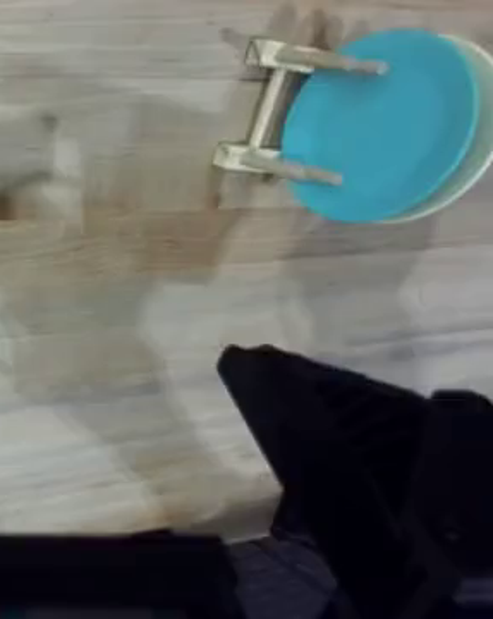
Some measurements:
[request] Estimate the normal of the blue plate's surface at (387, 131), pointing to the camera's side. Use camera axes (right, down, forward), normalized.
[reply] (-0.59, 0.01, -0.81)
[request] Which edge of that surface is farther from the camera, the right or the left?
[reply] the left edge
